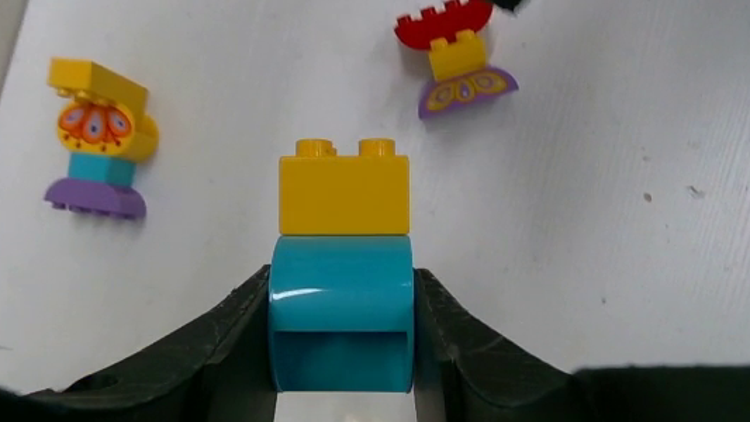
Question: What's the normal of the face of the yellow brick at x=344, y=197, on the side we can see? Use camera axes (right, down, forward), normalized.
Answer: (0.03, -0.02, -1.00)

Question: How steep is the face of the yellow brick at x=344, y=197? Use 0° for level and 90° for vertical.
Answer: 12°

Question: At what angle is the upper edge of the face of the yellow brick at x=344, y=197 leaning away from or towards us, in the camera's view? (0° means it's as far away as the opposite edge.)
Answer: 2° away

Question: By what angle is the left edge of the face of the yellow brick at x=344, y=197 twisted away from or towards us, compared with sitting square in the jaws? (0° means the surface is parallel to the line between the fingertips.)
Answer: 1° towards

